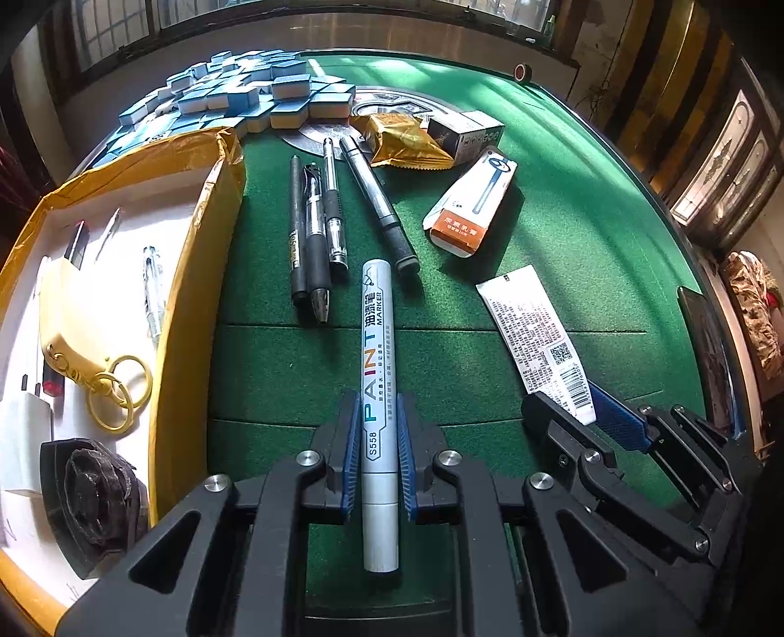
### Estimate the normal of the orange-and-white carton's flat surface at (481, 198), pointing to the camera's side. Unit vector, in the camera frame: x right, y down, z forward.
(0.12, -0.47, -0.87)

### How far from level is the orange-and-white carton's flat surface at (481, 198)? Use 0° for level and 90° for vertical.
1 deg.

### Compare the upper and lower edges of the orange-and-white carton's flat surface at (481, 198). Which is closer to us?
Lower.

